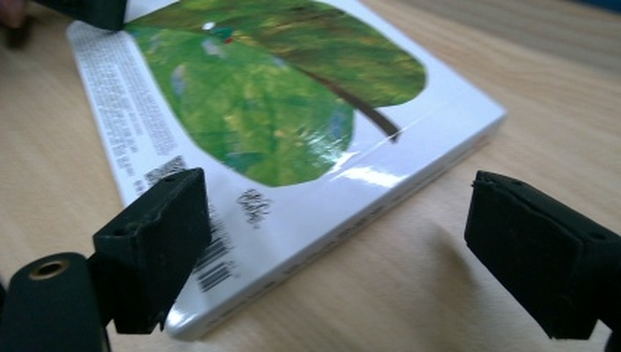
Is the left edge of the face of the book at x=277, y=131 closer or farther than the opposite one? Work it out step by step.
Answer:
Normal (right, down, forward): x=-0.11, y=-0.46, z=-0.88
Result: Farther
